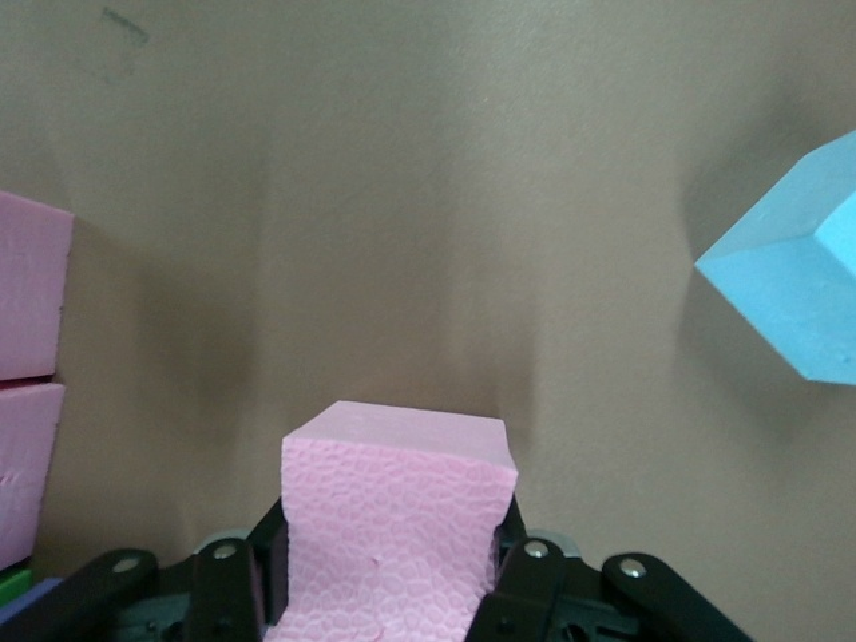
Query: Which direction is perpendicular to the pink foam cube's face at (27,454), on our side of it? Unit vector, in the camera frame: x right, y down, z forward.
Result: (0.99, 0.16, 0.01)
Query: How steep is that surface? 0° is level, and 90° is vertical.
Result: 89 degrees
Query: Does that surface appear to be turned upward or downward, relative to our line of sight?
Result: Down
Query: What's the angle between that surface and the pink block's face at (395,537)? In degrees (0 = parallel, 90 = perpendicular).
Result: 86 degrees
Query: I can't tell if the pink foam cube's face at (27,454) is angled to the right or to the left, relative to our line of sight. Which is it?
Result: Right
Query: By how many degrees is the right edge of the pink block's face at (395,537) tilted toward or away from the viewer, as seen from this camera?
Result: 6 degrees toward
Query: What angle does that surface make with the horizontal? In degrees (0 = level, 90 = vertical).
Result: 2 degrees
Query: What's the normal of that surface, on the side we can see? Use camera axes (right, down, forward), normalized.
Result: (-0.04, -0.06, -1.00)
